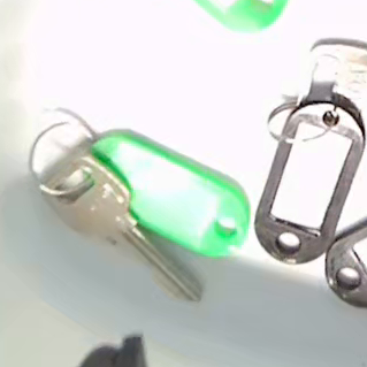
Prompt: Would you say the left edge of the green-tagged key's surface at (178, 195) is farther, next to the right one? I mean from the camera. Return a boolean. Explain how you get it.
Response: Normal (right, down, forward): [-0.20, 0.49, -0.85]
Result: true

